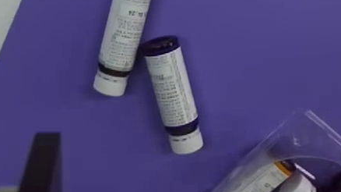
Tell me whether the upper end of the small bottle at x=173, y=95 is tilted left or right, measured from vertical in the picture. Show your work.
Ends: upper x=158, y=37; lower x=189, y=153
Result: Left
